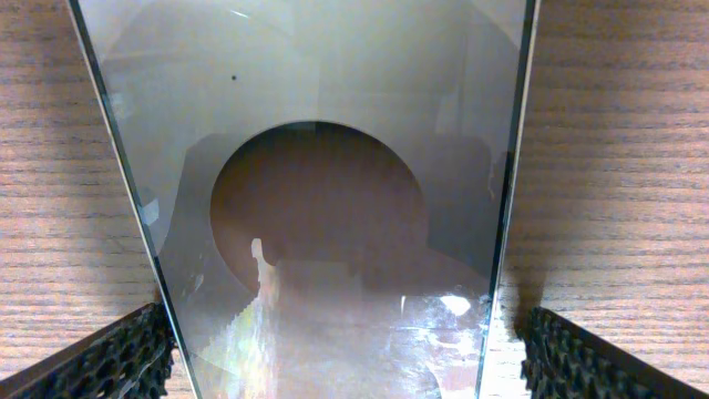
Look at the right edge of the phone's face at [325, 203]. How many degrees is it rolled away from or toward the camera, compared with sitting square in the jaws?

1 deg away

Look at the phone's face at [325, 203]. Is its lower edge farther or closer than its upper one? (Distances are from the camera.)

farther

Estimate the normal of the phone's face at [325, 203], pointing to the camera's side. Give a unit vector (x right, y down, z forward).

(0.01, 0.40, -0.91)

